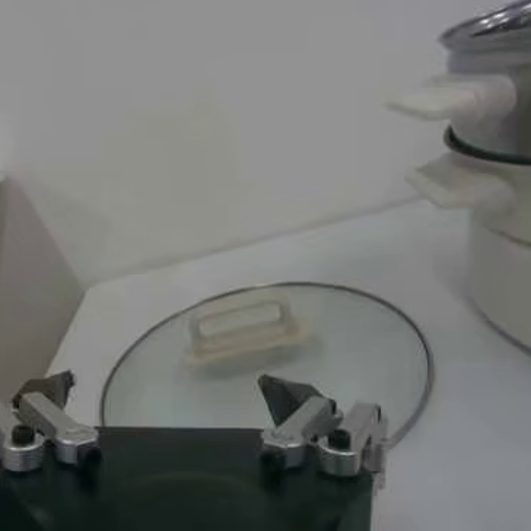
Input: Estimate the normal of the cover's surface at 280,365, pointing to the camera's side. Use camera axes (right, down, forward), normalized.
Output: x=-0.19, y=-0.88, z=-0.43
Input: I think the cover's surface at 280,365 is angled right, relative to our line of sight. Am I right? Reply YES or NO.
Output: NO
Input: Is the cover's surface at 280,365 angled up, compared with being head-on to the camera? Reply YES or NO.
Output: YES
